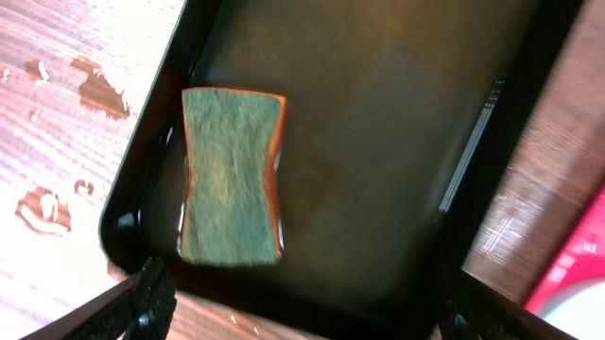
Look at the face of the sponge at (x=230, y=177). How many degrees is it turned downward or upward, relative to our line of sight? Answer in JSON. {"direction": "down", "degrees": 9}
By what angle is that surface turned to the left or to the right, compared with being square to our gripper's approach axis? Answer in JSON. {"direction": "right", "degrees": 9}
